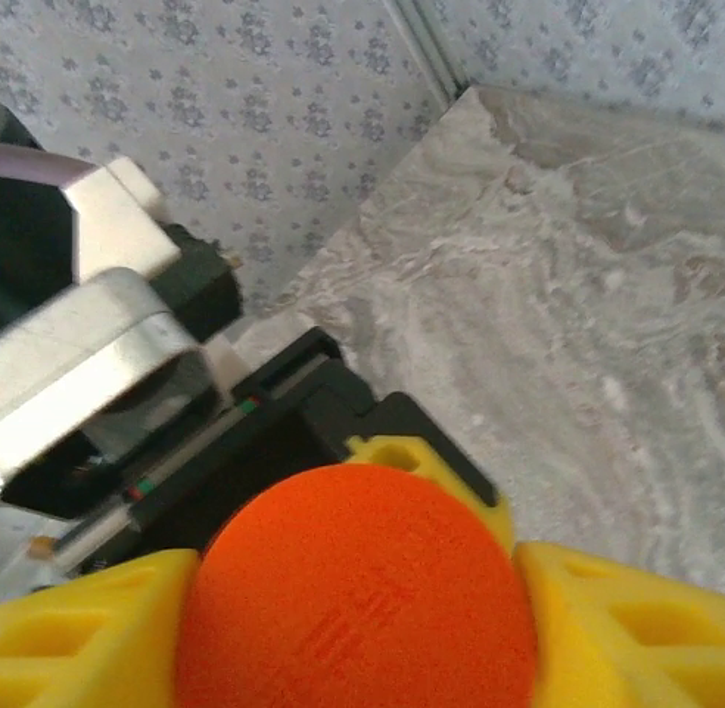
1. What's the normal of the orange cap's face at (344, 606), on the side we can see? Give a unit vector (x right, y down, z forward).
x=0.04, y=-0.50, z=-0.86
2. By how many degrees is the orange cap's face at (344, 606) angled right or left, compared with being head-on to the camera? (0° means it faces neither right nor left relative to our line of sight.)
1° right
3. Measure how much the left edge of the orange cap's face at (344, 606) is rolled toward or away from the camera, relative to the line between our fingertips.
2° toward the camera
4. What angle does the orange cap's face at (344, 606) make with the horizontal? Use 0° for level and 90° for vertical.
34°
